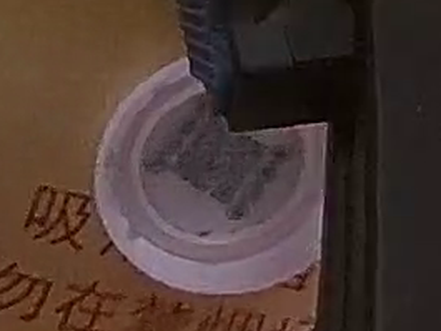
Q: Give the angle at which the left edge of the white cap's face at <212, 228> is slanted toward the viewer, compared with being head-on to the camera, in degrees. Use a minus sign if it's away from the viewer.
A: 2
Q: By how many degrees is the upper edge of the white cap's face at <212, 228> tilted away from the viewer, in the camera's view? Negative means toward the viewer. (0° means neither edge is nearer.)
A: -7
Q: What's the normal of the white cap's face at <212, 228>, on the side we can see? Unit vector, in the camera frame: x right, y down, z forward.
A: (0.03, 0.06, -1.00)
